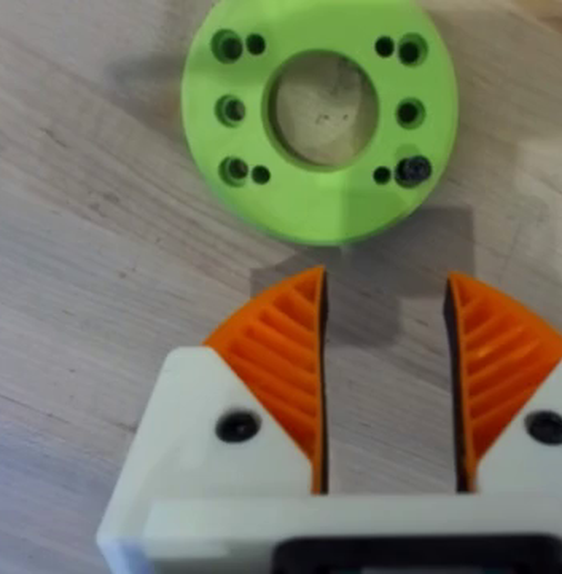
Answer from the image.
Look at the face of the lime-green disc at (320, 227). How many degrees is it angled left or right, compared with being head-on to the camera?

2° left.

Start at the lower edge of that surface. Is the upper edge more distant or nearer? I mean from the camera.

Nearer.

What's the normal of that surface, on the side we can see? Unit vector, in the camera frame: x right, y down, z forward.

(-0.10, 0.34, -0.94)

